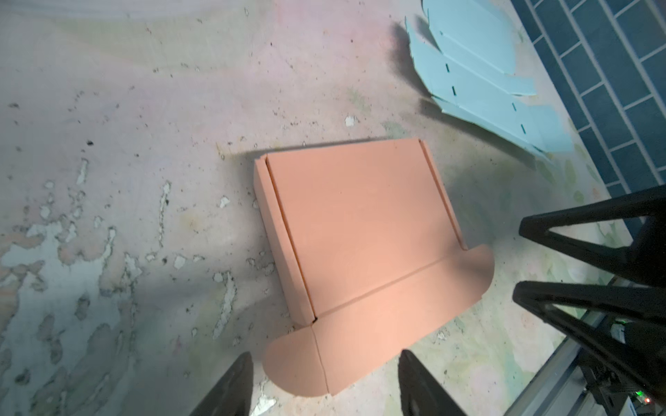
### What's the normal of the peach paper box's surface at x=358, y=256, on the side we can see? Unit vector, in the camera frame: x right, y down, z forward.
(0.41, -0.34, -0.85)

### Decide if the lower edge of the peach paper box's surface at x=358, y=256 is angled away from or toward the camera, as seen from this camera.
toward

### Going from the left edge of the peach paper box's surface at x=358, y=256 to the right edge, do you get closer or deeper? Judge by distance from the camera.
deeper

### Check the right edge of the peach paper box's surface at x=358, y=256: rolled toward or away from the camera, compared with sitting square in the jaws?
away

